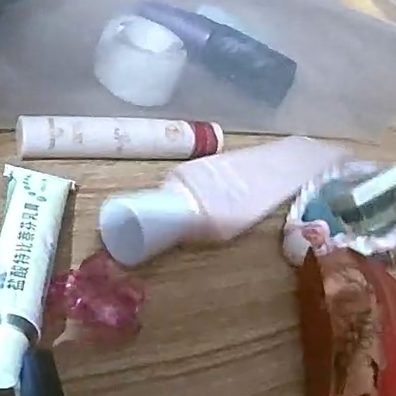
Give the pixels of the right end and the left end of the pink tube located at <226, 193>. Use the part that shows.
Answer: <348, 140> and <101, 244>
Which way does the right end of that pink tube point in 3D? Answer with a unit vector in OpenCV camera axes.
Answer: x=0.60, y=-0.24, z=0.76
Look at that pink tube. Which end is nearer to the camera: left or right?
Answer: the left end
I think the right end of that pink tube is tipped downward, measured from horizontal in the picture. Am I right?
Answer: no
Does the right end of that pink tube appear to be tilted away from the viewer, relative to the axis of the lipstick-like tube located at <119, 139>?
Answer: yes
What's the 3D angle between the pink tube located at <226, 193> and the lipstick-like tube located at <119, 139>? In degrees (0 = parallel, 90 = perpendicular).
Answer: 23 degrees
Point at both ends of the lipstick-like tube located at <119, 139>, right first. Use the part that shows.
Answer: <224, 143> and <15, 137>
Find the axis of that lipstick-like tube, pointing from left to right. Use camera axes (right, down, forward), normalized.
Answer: x=0.84, y=-0.01, z=0.55
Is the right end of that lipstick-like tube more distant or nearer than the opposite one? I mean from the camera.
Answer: more distant
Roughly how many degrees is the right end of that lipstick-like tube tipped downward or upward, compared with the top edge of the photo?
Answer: downward by 2 degrees
